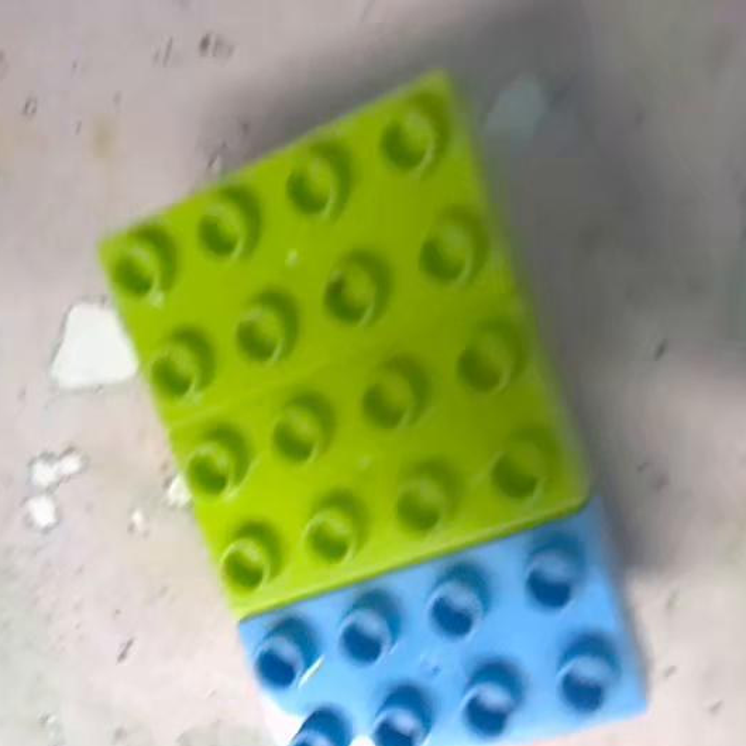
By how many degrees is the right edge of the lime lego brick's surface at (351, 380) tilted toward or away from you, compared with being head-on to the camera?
18° toward me
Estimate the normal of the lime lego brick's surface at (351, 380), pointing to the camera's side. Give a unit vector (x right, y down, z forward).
x=-0.29, y=0.04, z=-0.96
